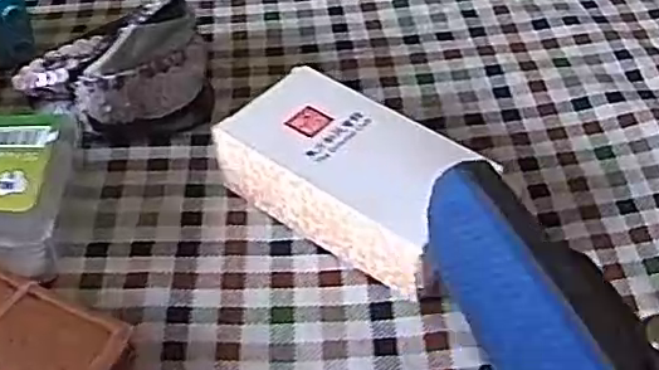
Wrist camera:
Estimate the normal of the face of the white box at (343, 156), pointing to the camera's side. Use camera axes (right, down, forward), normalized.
(-0.02, -0.70, -0.71)
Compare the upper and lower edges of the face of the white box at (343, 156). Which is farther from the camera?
The upper edge
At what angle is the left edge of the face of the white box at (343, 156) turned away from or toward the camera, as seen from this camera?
1 degree away from the camera
